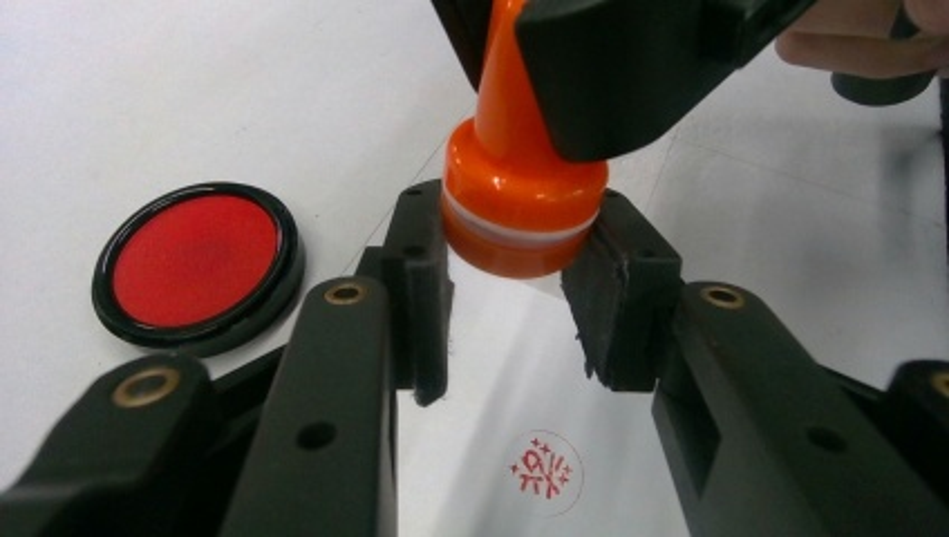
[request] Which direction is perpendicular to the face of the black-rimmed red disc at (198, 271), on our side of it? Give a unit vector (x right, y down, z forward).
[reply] (0.00, -0.56, -0.83)
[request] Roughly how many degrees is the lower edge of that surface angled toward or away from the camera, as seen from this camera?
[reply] toward the camera by 37°
